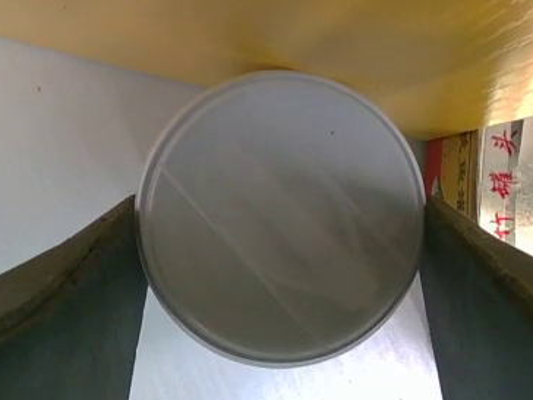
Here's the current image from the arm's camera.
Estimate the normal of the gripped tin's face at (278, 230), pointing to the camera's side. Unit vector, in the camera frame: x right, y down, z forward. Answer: [0.04, 0.04, -1.00]
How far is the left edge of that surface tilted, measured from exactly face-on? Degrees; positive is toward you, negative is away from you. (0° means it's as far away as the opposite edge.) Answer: 3
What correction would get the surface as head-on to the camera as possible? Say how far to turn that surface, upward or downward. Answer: Turn it 5 degrees upward
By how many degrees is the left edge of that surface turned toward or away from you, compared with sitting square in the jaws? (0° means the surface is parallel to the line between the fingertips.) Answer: 5 degrees toward me
